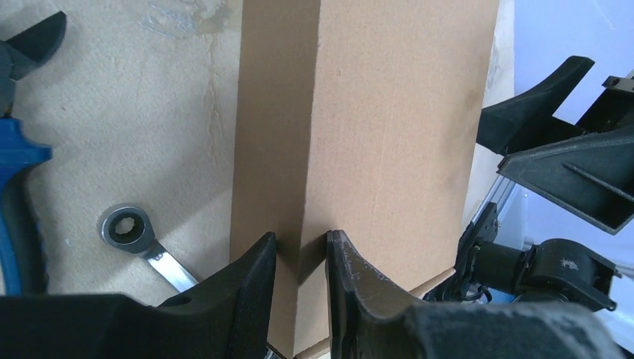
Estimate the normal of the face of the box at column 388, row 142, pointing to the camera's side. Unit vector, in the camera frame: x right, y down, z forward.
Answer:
(0.70, 0.17, -0.70)
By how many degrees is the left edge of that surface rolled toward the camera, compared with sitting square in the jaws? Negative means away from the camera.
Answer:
44
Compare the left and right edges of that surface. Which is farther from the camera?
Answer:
the right edge
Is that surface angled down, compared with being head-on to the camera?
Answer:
yes
